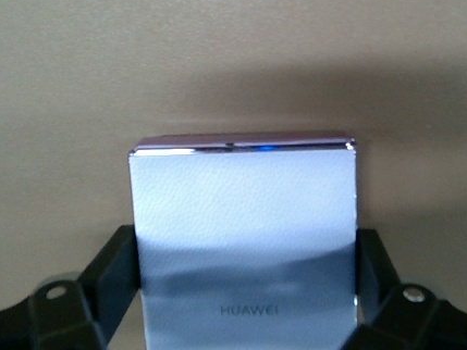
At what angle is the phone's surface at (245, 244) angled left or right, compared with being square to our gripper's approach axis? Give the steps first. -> Normal (right, down, forward): (-0.10, 0.31, -0.95)
Fingers: (0.10, -0.31, 0.95)
Result: 0 degrees
